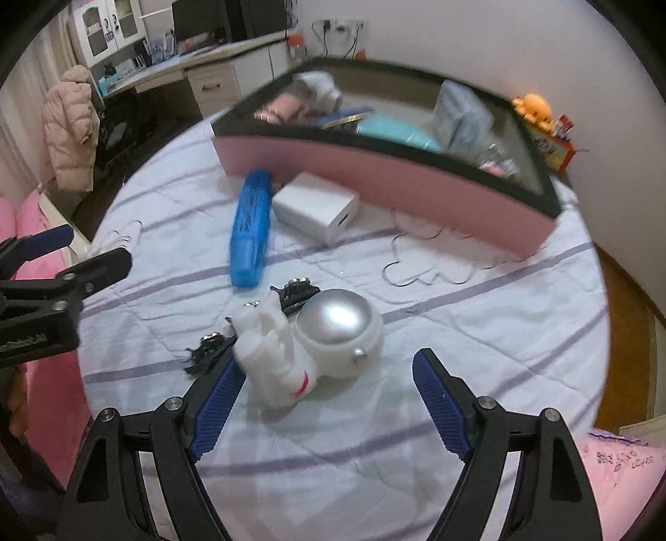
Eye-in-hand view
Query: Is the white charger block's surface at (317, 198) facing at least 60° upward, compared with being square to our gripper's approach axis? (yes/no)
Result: No.
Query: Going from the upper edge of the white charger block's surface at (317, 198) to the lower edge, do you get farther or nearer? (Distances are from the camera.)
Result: Nearer.
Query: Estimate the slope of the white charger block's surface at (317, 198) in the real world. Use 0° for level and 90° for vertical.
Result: 2°.
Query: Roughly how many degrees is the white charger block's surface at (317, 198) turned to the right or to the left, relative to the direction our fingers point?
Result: Left by 5°.
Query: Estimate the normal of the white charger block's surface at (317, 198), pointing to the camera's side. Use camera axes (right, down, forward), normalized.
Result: x=-0.05, y=-0.49, z=-0.87
